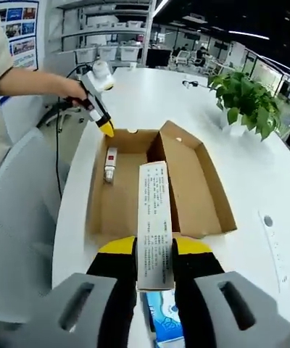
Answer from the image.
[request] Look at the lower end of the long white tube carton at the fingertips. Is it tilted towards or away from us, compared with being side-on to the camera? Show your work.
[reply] Ends: lower (154, 291); upper (152, 161)
Axis, upper to lower (right, down, forward): (-0.02, 0.84, -0.55)
Result: towards
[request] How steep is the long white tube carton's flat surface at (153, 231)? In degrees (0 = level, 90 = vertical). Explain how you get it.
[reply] Normal (right, down, forward): (-0.19, -0.54, -0.82)
Up: (0.08, -0.63, -0.77)
Result: 17°
